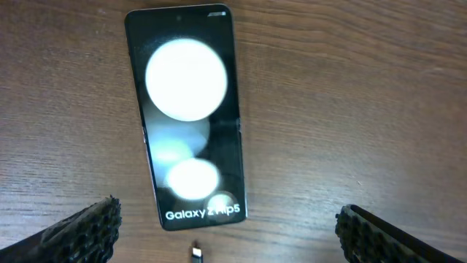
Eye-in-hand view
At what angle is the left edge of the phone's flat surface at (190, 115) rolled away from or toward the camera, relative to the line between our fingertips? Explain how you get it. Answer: Normal (right, down, forward): (0.07, 0.24, -0.97)
Line between the fingertips: (1.00, 0.01, 0.00)
Result: 4 deg toward the camera
